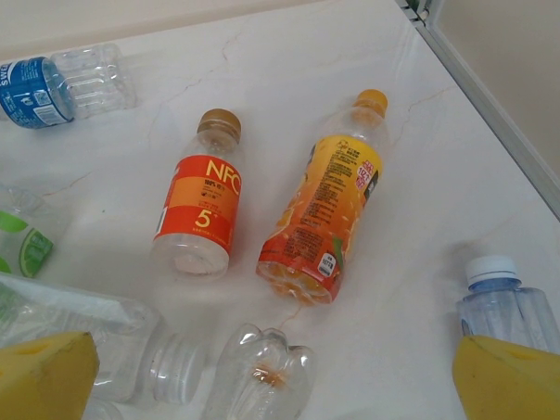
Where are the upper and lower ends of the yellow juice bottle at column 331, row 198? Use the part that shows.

column 376, row 90 and column 289, row 298

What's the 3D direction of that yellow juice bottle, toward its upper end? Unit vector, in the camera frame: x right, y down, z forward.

x=0.39, y=-0.79, z=0.47

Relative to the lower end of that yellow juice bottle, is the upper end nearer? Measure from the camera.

No

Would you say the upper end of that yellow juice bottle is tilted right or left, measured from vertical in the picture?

Right

